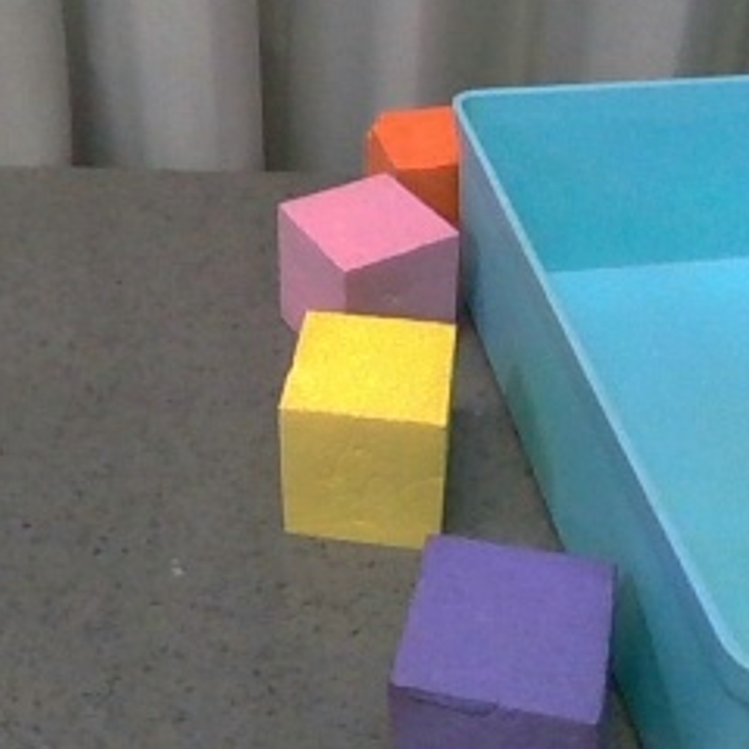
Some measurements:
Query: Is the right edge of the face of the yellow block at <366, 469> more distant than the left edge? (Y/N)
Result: N
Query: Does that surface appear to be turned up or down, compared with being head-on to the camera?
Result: down
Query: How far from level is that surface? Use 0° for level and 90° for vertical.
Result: 87 degrees
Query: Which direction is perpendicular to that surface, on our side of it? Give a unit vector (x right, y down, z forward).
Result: [-0.13, 0.65, -0.74]
